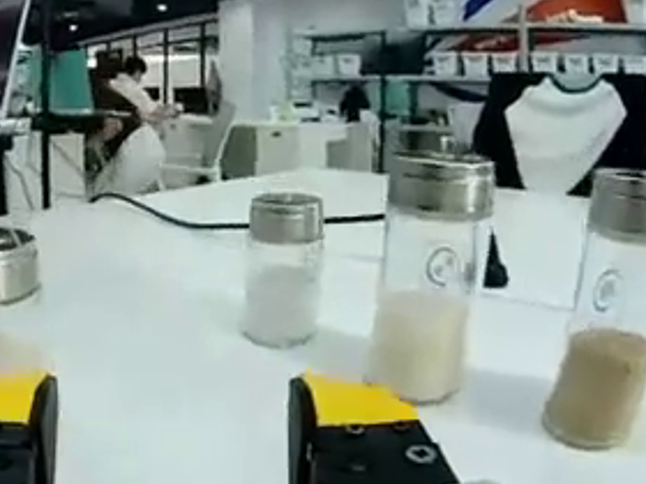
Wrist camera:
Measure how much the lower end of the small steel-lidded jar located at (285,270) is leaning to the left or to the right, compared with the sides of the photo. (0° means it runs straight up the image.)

2 degrees left

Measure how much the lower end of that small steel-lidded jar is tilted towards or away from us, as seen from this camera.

19 degrees away

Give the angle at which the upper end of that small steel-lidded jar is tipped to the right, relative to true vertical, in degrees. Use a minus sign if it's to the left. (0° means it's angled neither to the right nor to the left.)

-1

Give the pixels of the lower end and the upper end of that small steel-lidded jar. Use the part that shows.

(281,347) and (287,193)

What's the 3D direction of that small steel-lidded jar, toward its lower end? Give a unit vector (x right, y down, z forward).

x=-0.03, y=0.97, z=0.26

